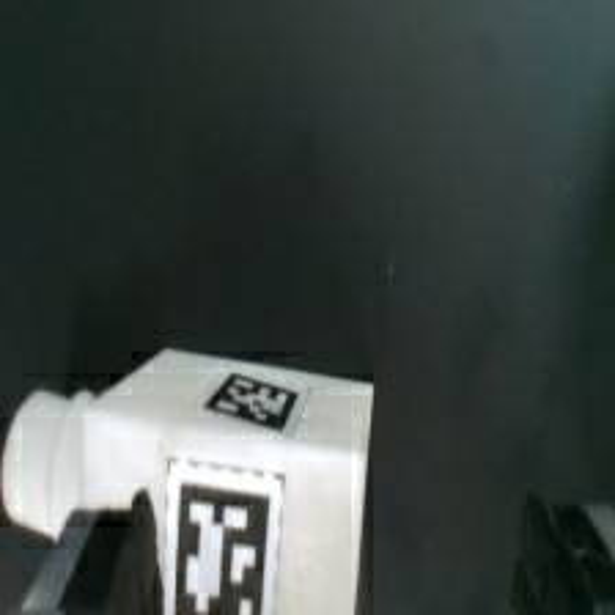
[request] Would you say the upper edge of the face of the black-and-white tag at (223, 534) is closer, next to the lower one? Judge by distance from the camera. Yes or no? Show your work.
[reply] Normal (right, down, forward): x=0.06, y=0.19, z=-0.98
Result: Yes
